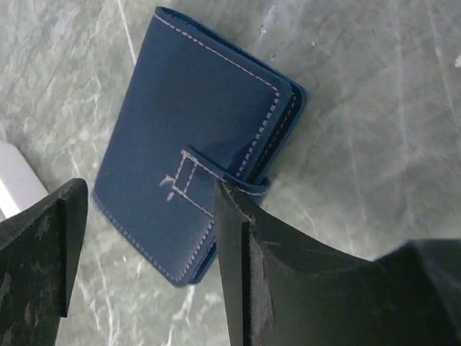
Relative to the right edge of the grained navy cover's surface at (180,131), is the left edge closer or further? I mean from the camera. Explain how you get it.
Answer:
Normal (right, down, forward): (-0.51, 0.19, -0.84)
Result: further
